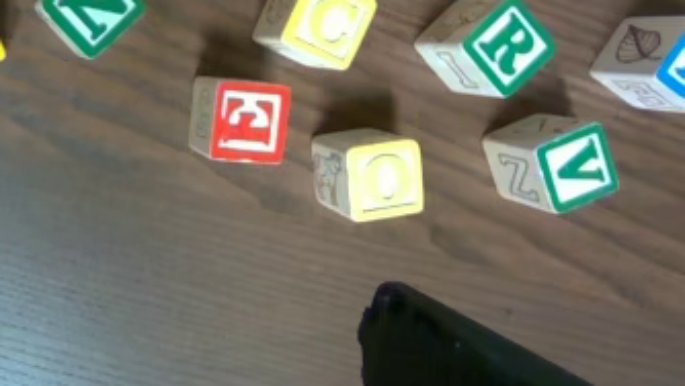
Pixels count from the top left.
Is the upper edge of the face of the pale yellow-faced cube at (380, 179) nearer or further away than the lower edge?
Nearer.
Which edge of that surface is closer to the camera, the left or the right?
The left edge.
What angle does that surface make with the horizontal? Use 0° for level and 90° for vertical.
0°.
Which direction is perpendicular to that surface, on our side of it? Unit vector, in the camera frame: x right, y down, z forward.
(0.46, 0.22, -0.86)
